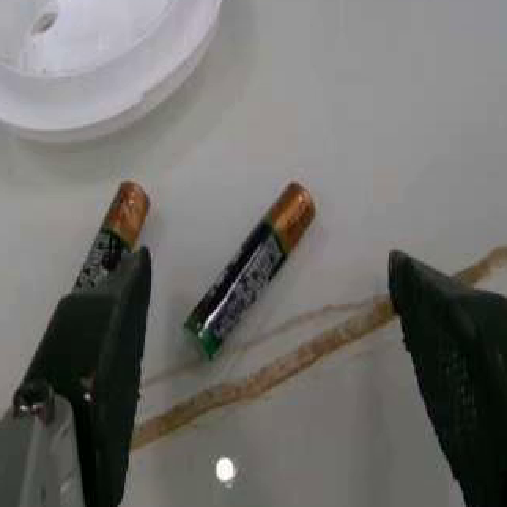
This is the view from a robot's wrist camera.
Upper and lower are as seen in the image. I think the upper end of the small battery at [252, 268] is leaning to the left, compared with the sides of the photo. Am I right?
No
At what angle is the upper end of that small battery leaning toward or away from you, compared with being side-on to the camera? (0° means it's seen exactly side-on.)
20 degrees away
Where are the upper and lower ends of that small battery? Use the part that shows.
[308, 192] and [196, 343]
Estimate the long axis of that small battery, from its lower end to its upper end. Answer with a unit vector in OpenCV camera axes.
[0.66, -0.66, 0.35]
